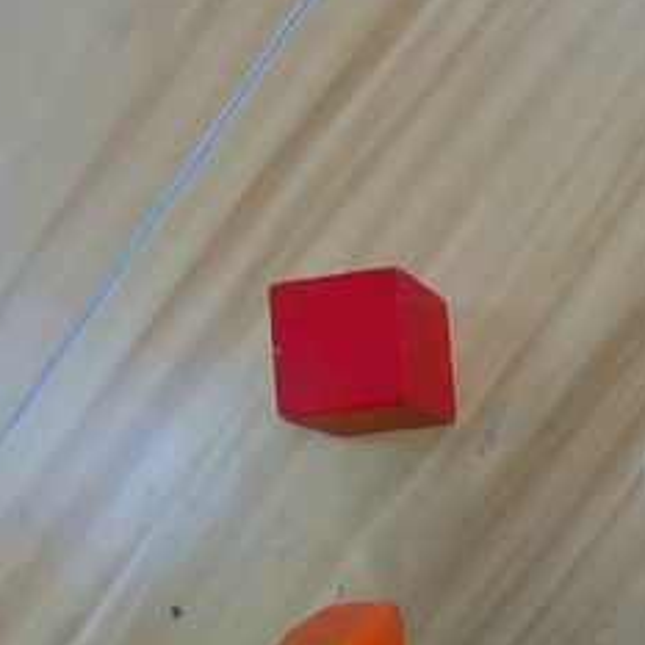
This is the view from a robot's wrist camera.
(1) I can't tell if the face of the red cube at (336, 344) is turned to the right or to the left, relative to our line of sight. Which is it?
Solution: left
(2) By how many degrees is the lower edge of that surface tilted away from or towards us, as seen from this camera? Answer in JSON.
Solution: {"direction": "towards", "degrees": 13}
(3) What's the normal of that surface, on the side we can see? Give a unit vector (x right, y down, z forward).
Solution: x=-0.42, y=-0.22, z=-0.88
